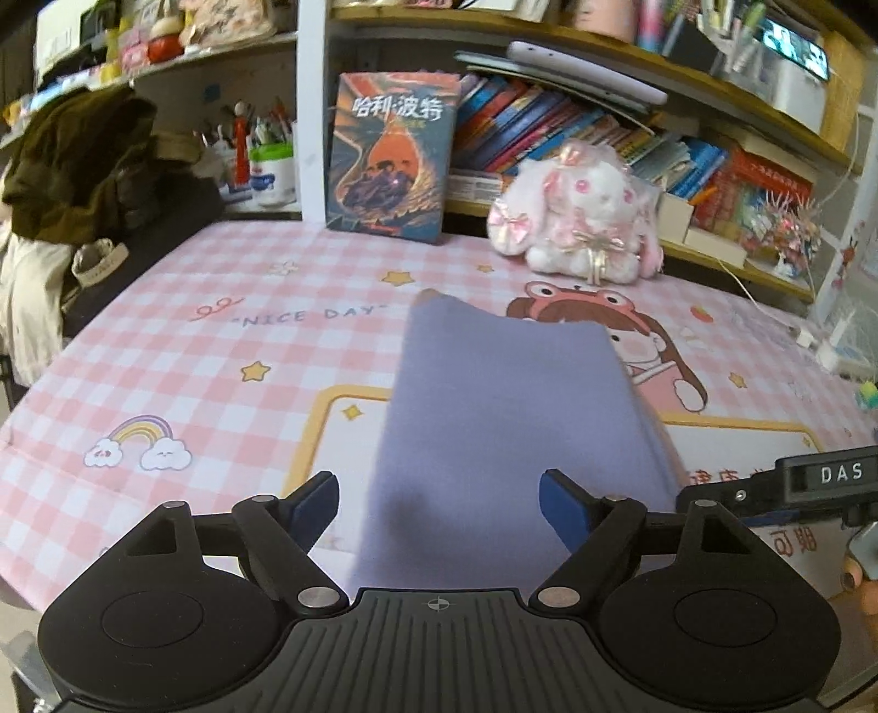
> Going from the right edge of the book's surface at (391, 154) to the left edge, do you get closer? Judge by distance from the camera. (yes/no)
No
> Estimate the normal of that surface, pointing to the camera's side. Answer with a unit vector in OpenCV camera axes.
x=-0.25, y=0.40, z=-0.88
